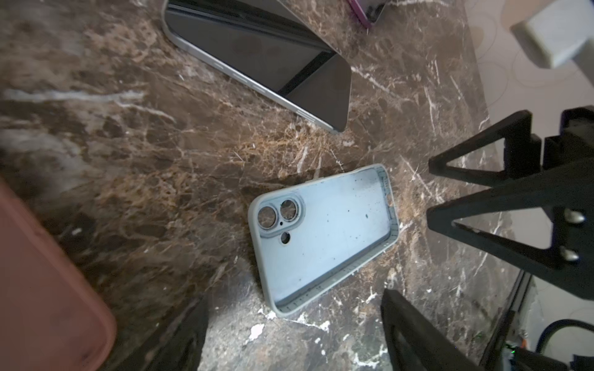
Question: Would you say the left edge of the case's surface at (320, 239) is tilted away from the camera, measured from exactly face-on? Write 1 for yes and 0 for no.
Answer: 0

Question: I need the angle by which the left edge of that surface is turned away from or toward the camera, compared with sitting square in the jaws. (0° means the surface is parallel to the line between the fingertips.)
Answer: 32° toward.

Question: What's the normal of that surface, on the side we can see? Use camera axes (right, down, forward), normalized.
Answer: (0.56, -0.12, -0.82)

